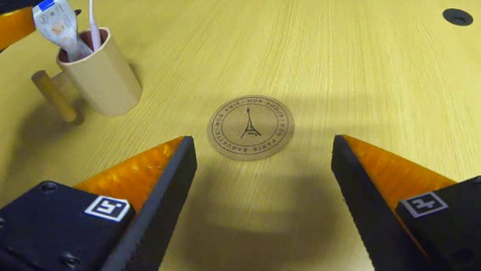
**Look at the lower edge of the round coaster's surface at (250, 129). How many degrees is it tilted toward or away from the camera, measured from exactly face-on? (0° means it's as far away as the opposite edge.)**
31° toward

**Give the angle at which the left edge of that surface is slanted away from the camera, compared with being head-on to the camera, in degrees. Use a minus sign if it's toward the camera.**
11

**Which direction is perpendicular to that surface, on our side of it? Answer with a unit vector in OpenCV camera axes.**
(-0.20, -0.48, -0.85)

